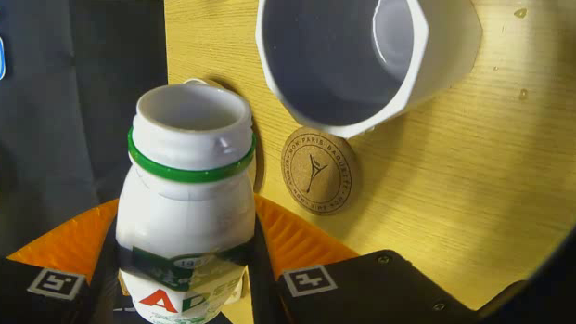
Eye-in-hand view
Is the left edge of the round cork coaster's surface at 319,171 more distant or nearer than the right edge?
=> More distant
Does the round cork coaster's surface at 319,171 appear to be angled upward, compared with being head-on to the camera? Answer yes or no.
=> No
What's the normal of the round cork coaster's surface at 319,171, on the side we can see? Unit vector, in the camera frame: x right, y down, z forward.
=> x=-0.73, y=0.30, z=-0.62
